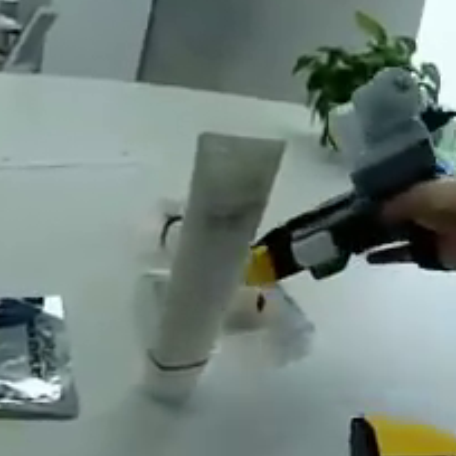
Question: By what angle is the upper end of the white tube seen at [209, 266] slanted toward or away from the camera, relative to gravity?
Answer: 0 degrees

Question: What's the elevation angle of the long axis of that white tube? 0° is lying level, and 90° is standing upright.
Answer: 88 degrees

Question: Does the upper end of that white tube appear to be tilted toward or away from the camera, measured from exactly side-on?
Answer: toward the camera

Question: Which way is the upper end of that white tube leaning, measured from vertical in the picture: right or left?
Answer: right

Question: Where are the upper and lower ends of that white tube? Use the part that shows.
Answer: [244, 130] and [168, 399]

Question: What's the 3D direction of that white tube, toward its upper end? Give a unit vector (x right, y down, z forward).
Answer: (0.25, -0.88, -0.40)

